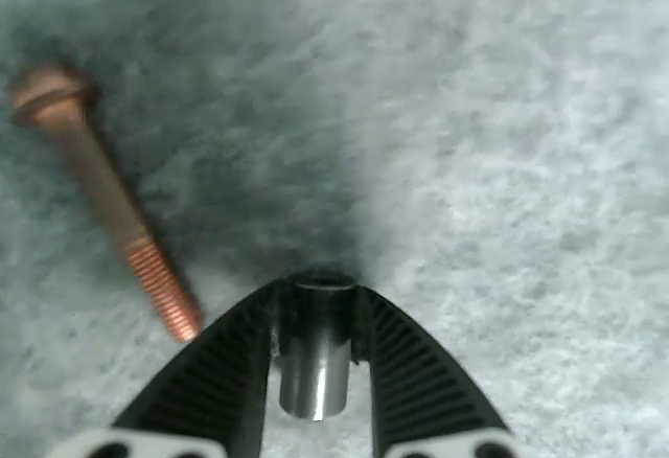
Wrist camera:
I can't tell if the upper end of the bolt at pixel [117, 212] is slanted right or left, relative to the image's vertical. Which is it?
Left

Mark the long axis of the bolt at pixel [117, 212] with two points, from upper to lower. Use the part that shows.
[34, 68] and [191, 338]

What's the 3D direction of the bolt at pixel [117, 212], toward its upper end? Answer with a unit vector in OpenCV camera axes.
[-0.44, -0.88, -0.20]

